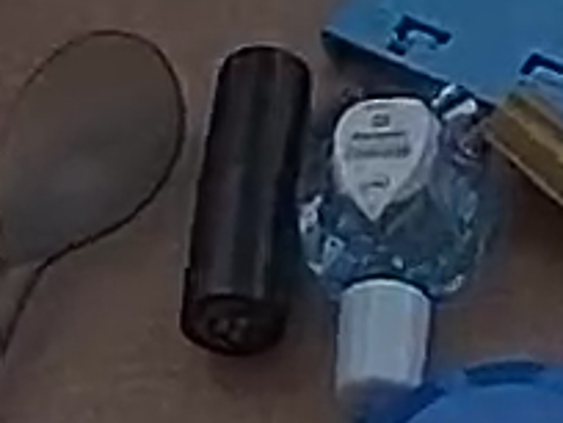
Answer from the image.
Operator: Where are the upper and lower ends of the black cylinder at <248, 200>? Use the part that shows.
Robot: <271, 45> and <229, 357>
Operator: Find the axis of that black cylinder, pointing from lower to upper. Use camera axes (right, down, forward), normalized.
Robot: x=0.09, y=-0.80, z=0.59
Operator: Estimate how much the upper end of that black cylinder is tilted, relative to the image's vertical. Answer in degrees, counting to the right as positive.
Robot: 8
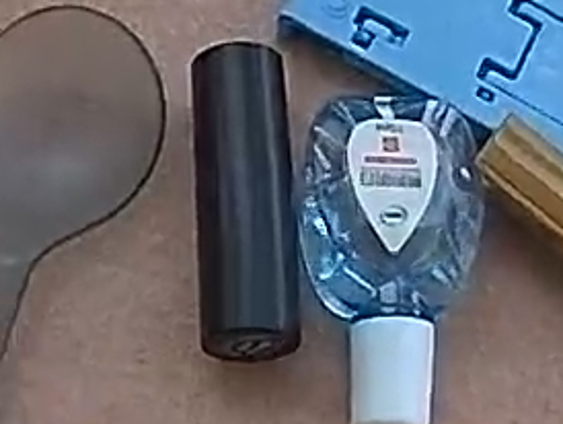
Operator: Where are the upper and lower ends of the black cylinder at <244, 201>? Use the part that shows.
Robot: <228, 40> and <255, 362>
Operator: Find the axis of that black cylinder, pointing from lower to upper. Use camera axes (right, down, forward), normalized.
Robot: x=-0.09, y=-0.92, z=0.37
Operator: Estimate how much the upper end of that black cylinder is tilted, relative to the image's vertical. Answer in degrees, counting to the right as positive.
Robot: -5
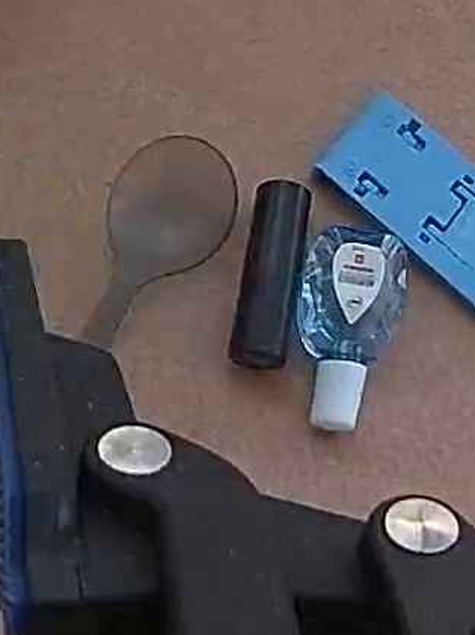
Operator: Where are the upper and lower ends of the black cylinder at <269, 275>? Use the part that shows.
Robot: <285, 179> and <251, 370>
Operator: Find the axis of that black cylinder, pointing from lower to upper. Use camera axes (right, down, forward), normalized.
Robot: x=0.17, y=-0.94, z=0.31
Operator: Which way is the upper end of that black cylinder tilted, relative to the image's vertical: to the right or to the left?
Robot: To the right
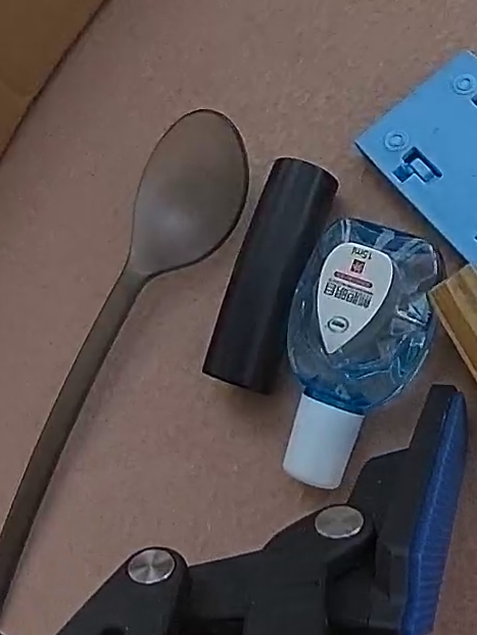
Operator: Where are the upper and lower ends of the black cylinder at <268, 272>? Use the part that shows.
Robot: <304, 160> and <237, 386>
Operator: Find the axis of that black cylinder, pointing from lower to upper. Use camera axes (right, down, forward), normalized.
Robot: x=0.28, y=-0.96, z=0.06
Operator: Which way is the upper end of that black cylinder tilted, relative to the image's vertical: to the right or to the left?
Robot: To the right
